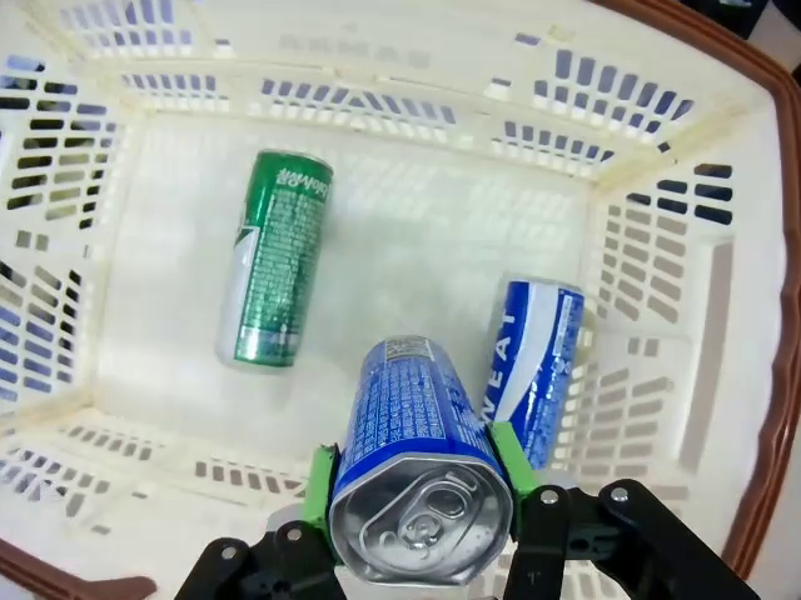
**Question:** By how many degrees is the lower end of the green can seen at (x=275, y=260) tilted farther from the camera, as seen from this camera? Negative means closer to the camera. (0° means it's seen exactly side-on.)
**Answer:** -3

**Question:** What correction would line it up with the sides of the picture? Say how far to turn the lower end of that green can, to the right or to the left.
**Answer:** Turn it 11 deg right

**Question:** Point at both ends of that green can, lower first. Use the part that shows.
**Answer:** (x=256, y=367) and (x=298, y=154)

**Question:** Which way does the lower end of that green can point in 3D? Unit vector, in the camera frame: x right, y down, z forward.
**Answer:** (-0.19, 0.98, -0.01)

